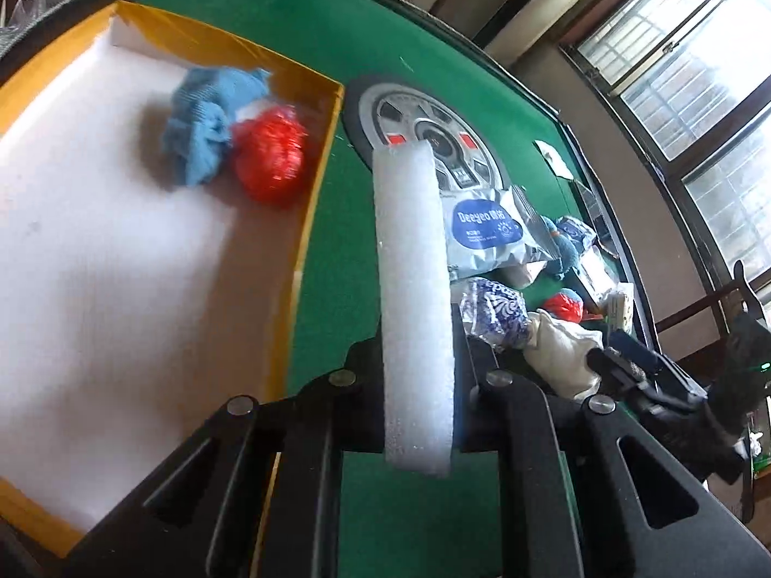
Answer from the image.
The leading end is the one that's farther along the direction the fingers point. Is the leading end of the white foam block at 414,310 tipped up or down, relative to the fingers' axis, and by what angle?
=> up by 61 degrees
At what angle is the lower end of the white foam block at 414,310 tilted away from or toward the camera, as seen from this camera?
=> 0 degrees
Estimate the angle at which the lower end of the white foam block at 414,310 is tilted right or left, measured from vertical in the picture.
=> right by 3 degrees
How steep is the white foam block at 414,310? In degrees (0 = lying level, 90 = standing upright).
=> 19 degrees
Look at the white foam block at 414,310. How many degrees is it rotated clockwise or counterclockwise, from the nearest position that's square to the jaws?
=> counterclockwise by 4 degrees
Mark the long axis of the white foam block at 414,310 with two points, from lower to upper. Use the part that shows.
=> 425,475 and 405,142
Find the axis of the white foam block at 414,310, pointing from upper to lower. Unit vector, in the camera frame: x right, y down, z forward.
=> [0.04, 1.00, -0.07]
